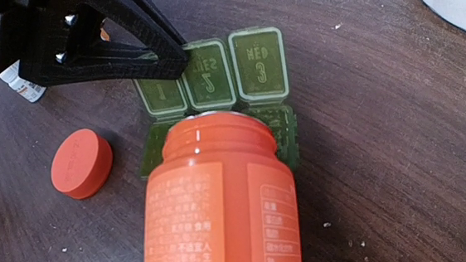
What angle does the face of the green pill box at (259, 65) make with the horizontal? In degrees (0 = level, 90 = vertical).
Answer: 59 degrees
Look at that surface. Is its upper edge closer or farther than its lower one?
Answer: closer
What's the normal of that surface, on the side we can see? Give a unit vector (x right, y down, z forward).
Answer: [-0.15, 0.48, -0.86]
